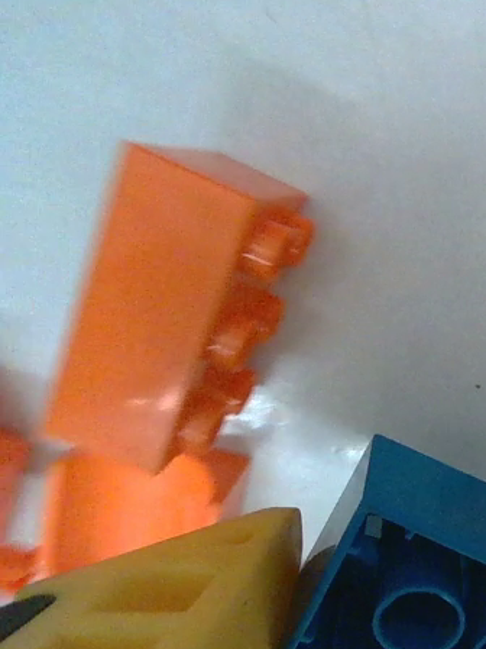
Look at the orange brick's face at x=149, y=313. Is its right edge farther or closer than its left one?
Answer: Closer.
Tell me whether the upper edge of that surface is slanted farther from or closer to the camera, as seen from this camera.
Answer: Closer to the camera.
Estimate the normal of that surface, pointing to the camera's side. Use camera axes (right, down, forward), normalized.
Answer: x=-0.34, y=0.24, z=-0.91
